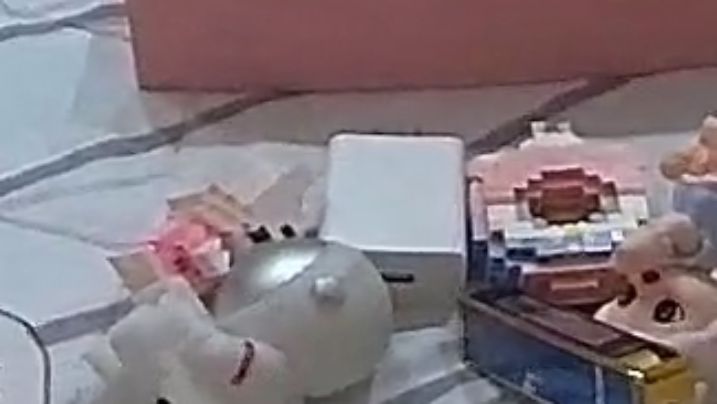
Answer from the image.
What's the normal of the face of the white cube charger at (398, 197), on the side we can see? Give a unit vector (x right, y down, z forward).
(0.01, -0.71, -0.70)
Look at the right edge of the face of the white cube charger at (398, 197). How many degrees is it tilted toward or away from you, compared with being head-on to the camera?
2 degrees away
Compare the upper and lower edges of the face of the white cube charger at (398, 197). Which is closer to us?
lower
